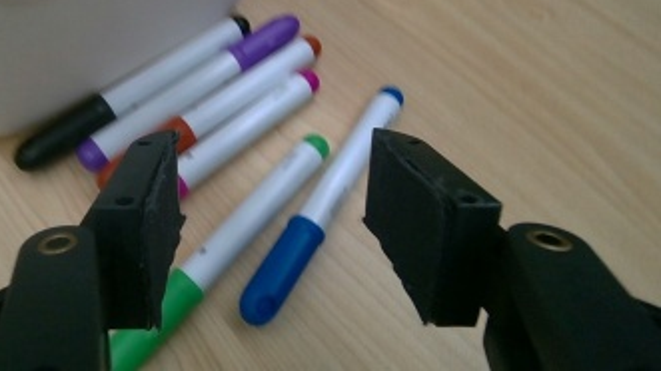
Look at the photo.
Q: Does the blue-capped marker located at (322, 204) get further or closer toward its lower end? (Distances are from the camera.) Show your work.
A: Ends: lower (248, 322); upper (394, 87)
Axis, upper to lower (right, down, forward): (-0.46, 0.74, -0.48)
Result: closer
